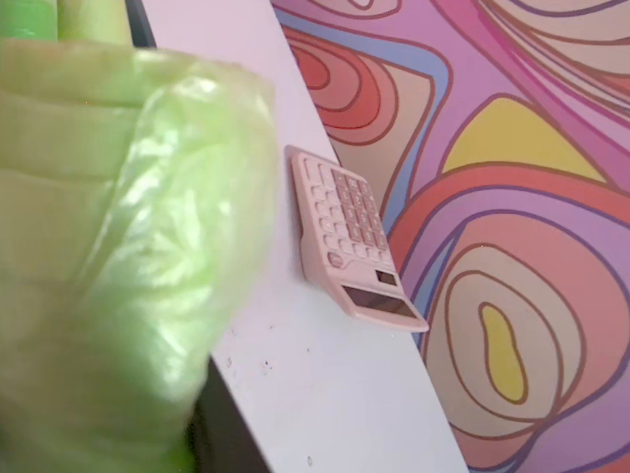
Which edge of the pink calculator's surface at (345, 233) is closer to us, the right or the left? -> Left
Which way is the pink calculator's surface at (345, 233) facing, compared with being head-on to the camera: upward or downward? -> Up
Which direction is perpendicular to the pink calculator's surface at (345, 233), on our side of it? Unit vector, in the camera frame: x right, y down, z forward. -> x=0.80, y=-0.30, z=-0.51
